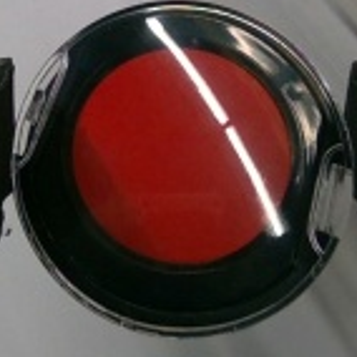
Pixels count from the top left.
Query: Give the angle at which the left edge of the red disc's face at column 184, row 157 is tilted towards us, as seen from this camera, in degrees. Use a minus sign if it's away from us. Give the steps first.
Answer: Normal (right, down, forward): x=0.02, y=-0.10, z=-1.00
Result: 2
